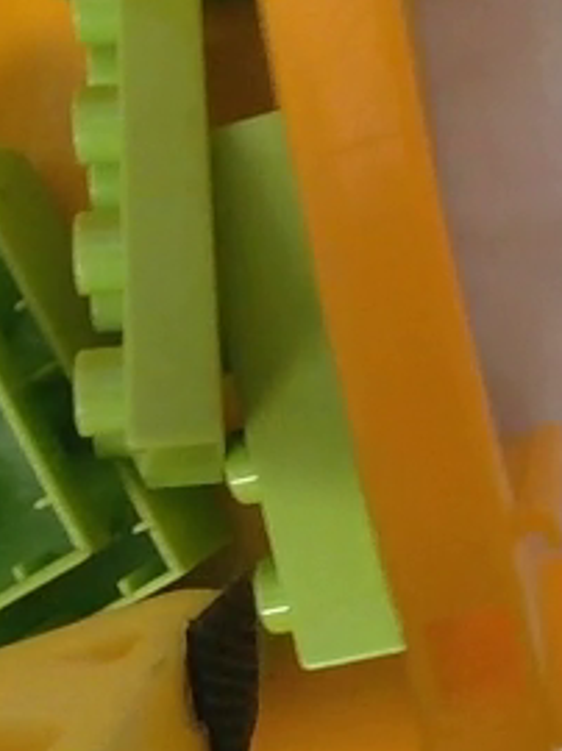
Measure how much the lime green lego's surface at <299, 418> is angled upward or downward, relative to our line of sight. downward by 9°
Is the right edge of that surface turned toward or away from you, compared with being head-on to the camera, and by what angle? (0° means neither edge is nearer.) toward me by 18°
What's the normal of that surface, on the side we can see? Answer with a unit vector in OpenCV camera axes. x=-0.32, y=0.10, z=-0.94
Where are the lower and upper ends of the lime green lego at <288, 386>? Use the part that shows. <337, 665> and <242, 119>
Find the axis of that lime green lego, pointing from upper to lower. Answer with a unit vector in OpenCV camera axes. x=0.18, y=0.98, z=0.05
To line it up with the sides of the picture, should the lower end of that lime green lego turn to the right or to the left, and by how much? turn it to the left by 10°
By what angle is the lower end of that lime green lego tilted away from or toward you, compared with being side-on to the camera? away from me by 4°
